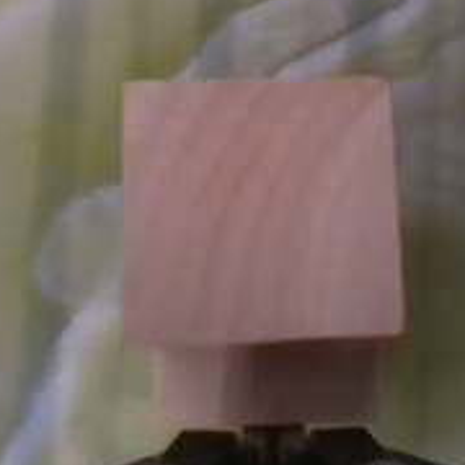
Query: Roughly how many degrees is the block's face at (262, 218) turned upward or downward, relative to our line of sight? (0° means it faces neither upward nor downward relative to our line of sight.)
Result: upward by 7 degrees
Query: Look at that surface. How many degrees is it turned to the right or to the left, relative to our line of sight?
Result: to the left by 2 degrees
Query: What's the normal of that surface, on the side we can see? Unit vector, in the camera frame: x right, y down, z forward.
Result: x=-0.06, y=-0.12, z=-0.99
